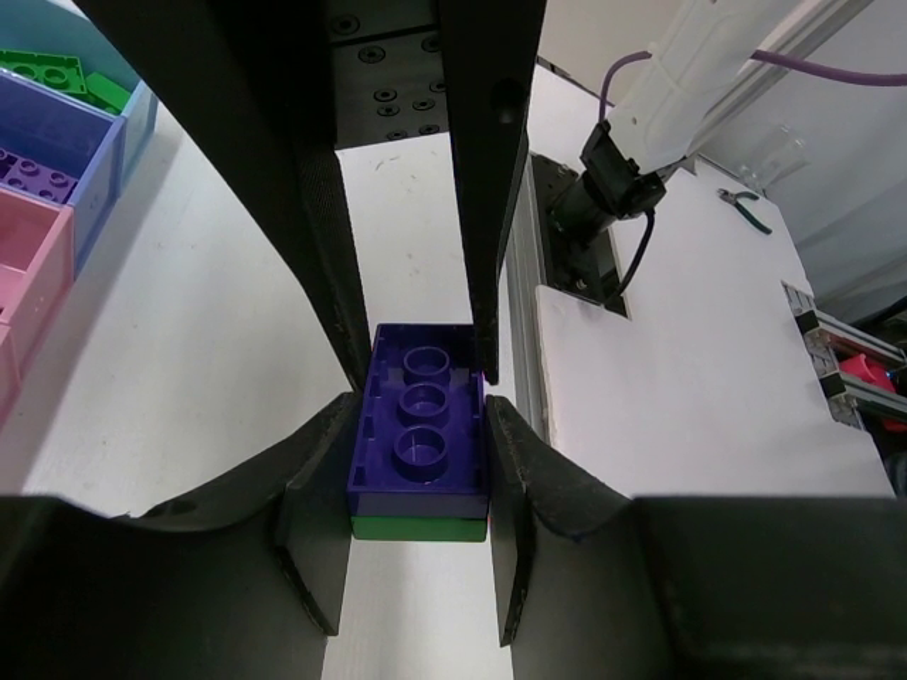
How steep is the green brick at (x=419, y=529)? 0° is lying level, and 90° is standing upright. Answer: 29°
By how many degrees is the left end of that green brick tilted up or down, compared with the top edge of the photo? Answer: 1° up
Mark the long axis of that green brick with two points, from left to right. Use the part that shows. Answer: (x=351, y=528) and (x=486, y=530)
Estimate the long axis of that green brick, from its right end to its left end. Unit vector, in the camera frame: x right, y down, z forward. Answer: [-1.00, -0.01, -0.01]
